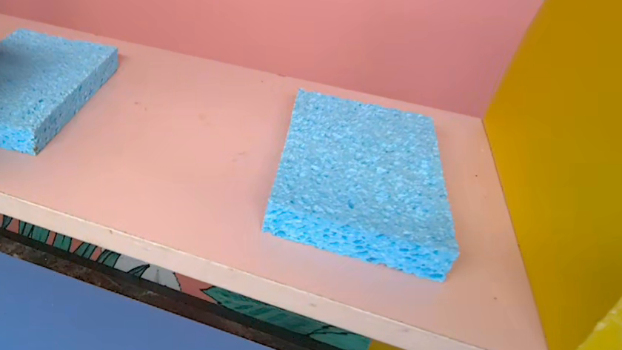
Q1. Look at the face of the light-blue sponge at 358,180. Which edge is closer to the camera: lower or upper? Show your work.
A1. Normal (right, down, forward): x=0.24, y=-0.83, z=-0.51
Result: The lower edge

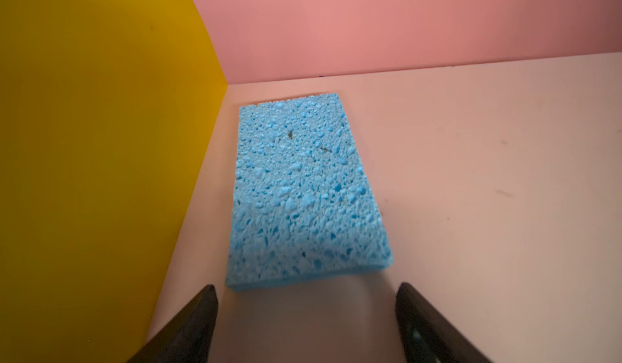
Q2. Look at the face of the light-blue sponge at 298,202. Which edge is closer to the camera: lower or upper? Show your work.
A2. Normal (right, down, forward): x=-0.07, y=-0.57, z=-0.82
Result: The lower edge

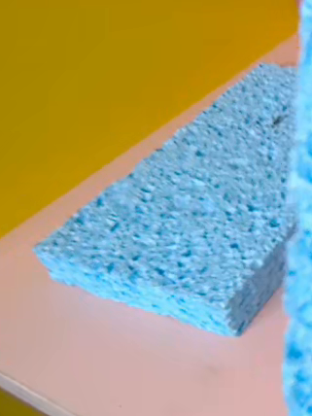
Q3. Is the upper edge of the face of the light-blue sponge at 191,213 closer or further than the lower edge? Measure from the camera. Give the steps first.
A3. Normal (right, down, forward): x=-0.37, y=-0.75, z=-0.55
Result: Further

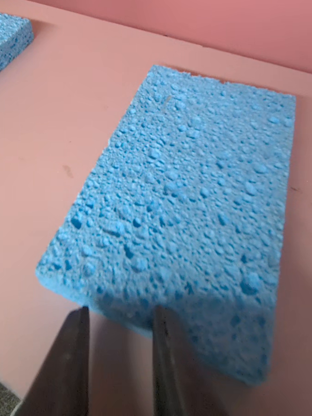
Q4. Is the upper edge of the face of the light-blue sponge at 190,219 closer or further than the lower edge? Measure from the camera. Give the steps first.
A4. Normal (right, down, forward): x=0.07, y=-0.53, z=-0.84
Result: Further

